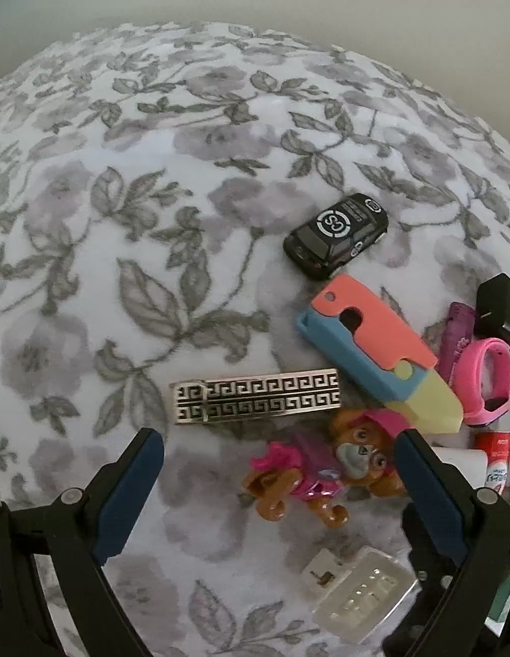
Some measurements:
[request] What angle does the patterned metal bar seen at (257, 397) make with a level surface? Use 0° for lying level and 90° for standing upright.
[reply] 0 degrees.
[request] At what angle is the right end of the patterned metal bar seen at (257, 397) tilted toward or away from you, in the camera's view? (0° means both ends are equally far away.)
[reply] 4 degrees away.
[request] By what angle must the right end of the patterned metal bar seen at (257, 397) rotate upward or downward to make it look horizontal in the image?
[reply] Turn it 7 degrees down.
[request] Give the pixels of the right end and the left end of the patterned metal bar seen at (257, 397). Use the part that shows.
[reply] (341, 385) and (172, 407)
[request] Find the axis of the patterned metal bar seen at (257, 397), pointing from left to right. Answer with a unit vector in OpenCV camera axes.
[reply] (0.99, -0.11, 0.08)
